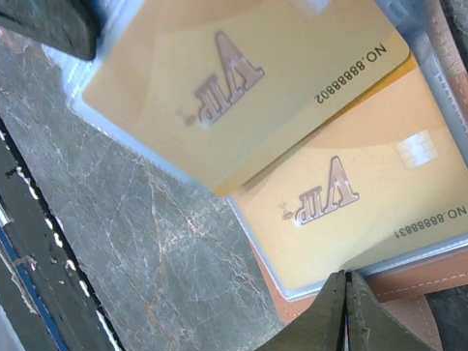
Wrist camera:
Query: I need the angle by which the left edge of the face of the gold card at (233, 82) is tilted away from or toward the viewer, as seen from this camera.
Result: 14 deg away from the viewer
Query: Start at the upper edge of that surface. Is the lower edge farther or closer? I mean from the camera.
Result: farther
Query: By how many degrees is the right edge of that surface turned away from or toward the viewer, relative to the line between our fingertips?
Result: 0 deg
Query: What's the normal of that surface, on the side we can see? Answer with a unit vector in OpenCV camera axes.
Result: x=-0.20, y=0.63, z=-0.75
